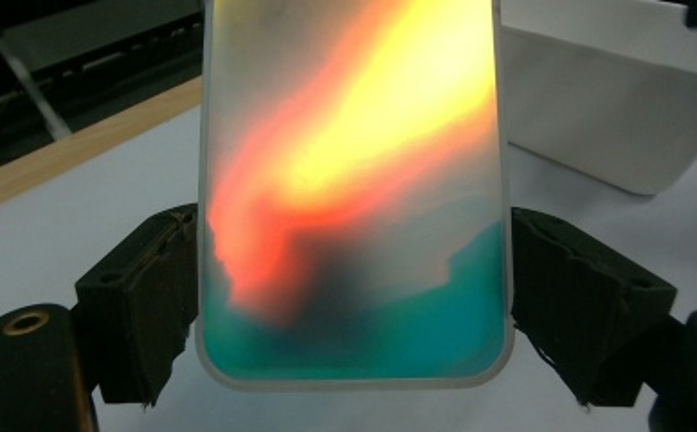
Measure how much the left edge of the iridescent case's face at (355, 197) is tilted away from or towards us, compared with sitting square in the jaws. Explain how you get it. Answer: Normal (right, down, forward): (0.05, -0.04, -1.00)
Line between the fingertips: (1.00, 0.00, 0.08)
Result: away by 2 deg
